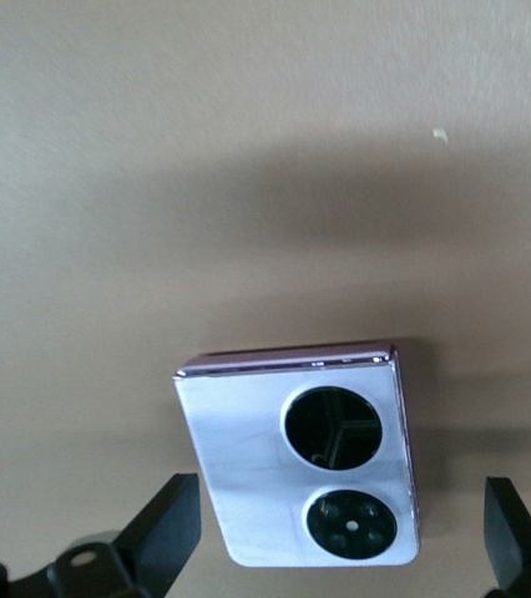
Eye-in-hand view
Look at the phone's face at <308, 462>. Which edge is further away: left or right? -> Left.
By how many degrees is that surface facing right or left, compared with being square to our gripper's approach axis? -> Left by 8 degrees.
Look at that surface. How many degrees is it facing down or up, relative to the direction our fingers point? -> Down by 15 degrees.
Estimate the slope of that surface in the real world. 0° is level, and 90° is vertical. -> 2 degrees.
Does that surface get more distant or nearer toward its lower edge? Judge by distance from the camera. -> More distant.
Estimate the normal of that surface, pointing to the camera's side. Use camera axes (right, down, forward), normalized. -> (-0.33, 0.33, -0.89)
